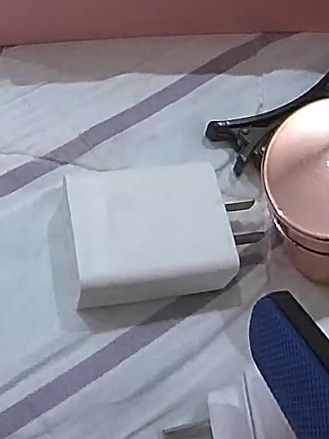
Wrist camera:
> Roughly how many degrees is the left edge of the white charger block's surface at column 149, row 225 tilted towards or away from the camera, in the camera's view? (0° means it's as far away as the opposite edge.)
Towards the camera by 11 degrees
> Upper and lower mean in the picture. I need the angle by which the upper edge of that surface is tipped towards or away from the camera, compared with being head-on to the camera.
Away from the camera by 24 degrees
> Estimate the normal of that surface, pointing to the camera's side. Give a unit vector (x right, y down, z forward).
x=0.19, y=-0.41, z=-0.89
